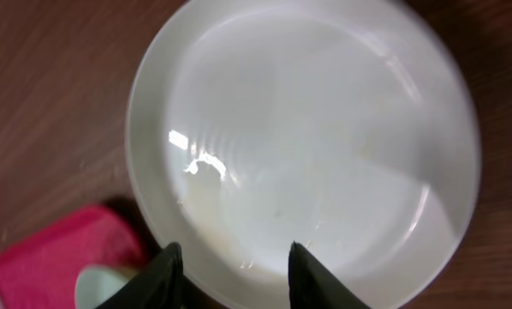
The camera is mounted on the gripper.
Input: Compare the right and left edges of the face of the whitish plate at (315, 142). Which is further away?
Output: Left
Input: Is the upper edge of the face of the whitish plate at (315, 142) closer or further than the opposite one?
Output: Closer
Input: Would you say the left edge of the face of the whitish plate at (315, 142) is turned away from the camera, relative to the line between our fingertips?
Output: Yes
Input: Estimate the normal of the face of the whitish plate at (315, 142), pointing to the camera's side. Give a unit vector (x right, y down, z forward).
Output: [-0.36, 0.25, -0.90]
